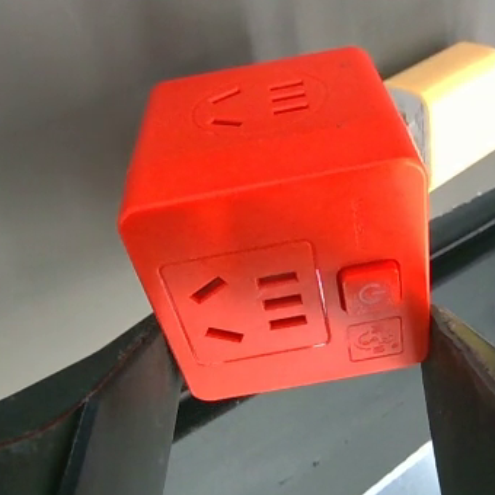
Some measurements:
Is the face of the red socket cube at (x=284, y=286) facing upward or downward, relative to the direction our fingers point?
up
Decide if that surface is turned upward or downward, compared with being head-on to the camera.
down
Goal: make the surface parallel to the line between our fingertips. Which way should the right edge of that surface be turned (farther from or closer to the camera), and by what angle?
turn it closer to the camera by 7°
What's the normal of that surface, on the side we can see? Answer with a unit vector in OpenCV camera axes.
x=0.03, y=0.58, z=-0.82
